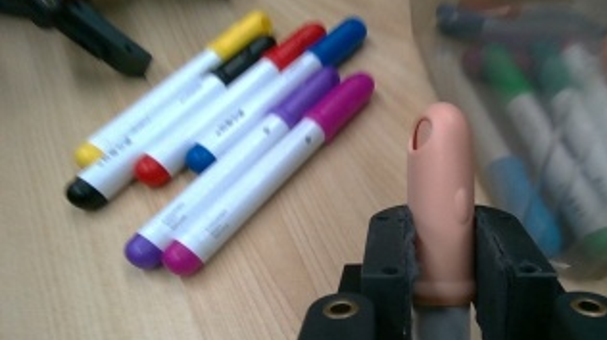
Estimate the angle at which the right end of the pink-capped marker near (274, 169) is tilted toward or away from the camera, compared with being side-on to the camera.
24 degrees away from the camera

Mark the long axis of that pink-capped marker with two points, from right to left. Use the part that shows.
(368, 76) and (171, 271)

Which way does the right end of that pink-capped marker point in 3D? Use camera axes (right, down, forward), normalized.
(0.63, -0.66, 0.41)

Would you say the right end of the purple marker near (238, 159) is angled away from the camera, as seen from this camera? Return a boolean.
true

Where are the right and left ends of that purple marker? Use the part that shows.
(335, 70) and (129, 259)

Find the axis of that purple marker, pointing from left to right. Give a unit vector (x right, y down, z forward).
(0.63, -0.66, 0.41)

